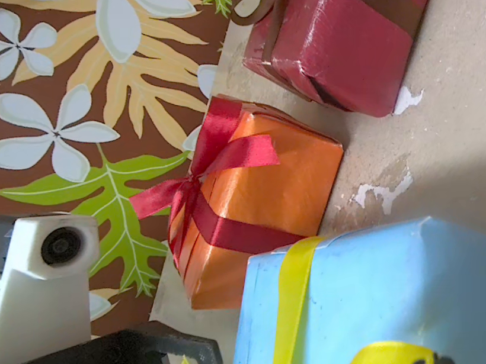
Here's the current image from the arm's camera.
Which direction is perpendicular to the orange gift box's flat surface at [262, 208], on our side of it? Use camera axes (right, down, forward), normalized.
[0.24, 0.23, -0.94]
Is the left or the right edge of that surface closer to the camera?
left
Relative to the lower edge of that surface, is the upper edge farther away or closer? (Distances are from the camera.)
closer
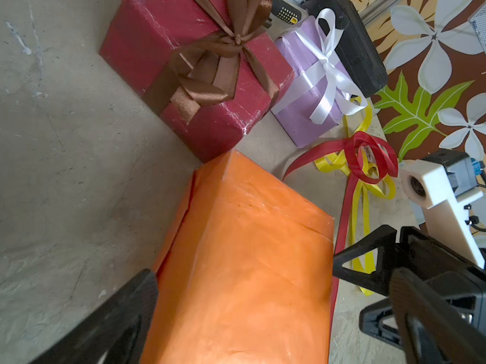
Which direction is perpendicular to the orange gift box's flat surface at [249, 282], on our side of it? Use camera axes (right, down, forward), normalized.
[0.56, -0.27, -0.78]
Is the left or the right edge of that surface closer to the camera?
left
